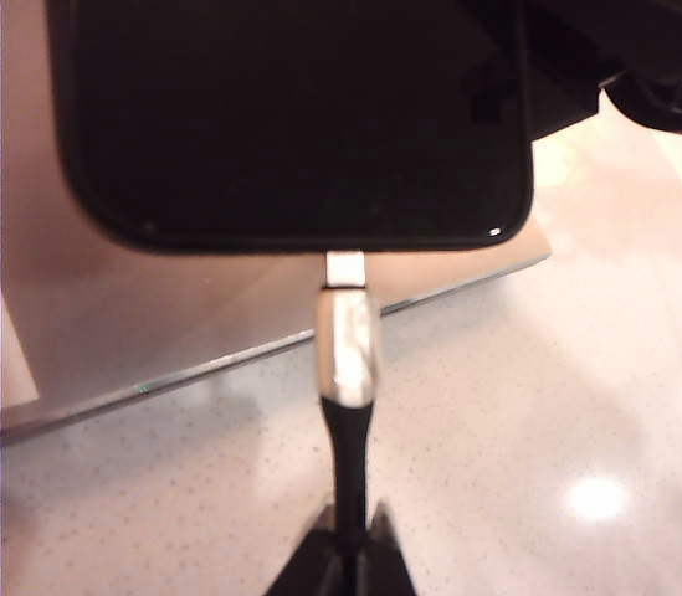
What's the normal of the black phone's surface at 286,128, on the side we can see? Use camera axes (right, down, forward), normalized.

(0.38, -0.08, -0.92)

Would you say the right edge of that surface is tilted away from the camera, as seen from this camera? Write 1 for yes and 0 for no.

1

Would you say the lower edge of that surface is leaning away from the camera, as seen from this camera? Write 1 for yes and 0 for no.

0

